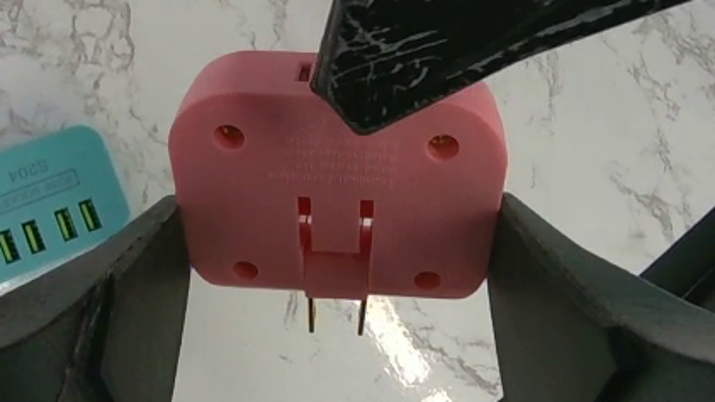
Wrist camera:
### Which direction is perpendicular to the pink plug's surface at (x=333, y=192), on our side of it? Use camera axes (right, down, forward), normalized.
x=-0.06, y=0.62, z=-0.78

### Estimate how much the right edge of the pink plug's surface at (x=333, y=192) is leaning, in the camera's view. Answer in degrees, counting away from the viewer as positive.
-7

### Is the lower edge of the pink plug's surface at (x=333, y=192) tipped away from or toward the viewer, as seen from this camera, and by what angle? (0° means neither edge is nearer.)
38 degrees away from the viewer

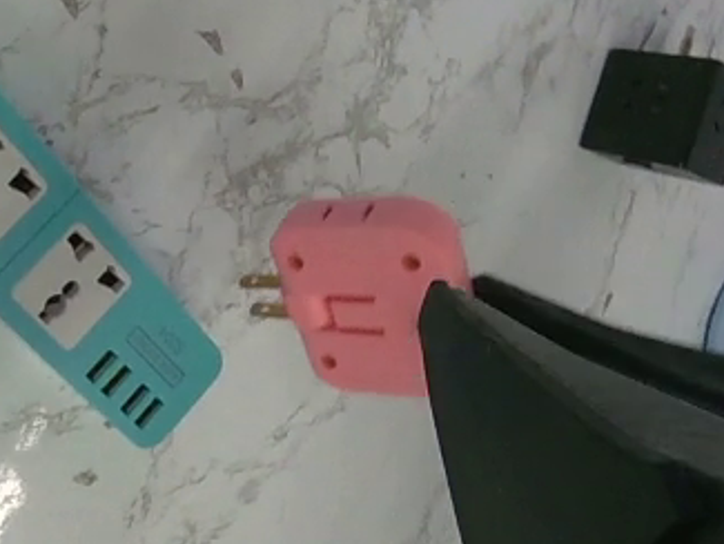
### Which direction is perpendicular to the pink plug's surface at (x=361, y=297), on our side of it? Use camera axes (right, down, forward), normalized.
x=-0.34, y=0.56, z=-0.76

